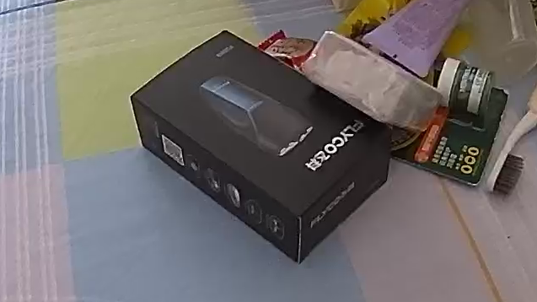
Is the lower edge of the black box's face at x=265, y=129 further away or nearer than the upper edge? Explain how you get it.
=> Normal (right, down, forward): x=0.00, y=-0.63, z=-0.77
Result: nearer
